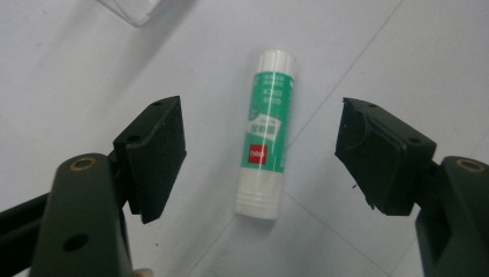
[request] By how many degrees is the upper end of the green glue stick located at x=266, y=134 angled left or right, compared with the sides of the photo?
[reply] Right by 7 degrees
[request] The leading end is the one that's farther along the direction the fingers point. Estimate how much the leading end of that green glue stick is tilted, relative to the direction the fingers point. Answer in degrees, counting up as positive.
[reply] 64
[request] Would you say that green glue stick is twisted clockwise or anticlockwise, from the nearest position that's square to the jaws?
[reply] Clockwise
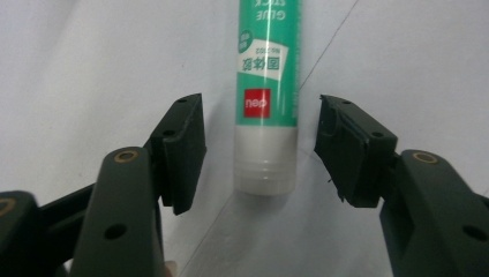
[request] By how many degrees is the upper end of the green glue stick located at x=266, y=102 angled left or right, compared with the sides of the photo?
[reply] Right by 1 degree
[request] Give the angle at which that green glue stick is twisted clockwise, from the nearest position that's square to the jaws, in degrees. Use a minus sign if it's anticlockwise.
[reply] 0
